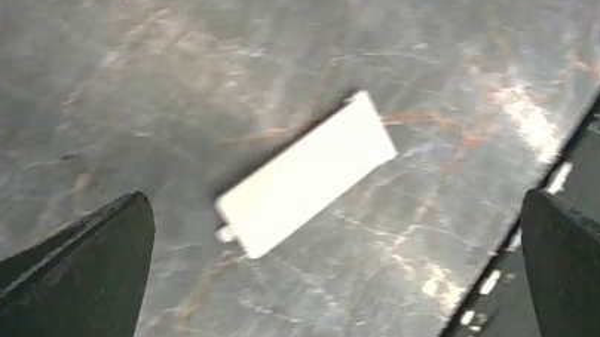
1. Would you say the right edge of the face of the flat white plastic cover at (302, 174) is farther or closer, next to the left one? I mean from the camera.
farther
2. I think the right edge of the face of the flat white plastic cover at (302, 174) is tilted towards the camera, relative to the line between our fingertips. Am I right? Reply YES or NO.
NO
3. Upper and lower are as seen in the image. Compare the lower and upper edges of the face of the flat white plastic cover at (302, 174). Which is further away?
the lower edge
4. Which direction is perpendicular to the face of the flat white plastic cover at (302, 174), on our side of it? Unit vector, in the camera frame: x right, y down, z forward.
[0.44, 0.16, -0.89]
